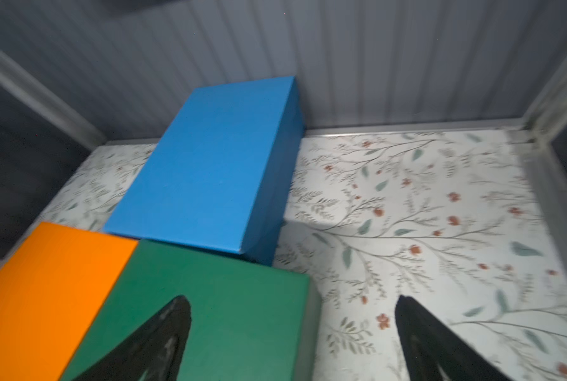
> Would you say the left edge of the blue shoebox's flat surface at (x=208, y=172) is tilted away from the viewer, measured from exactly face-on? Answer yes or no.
yes
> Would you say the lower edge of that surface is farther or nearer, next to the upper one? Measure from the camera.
nearer
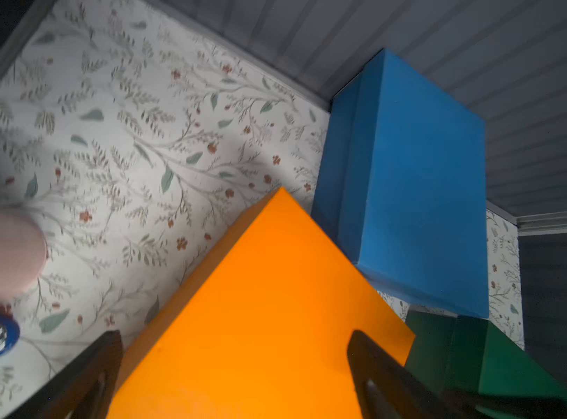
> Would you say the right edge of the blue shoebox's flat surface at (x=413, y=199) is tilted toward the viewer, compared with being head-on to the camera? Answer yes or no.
no
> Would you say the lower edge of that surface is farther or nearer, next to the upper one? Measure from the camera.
nearer
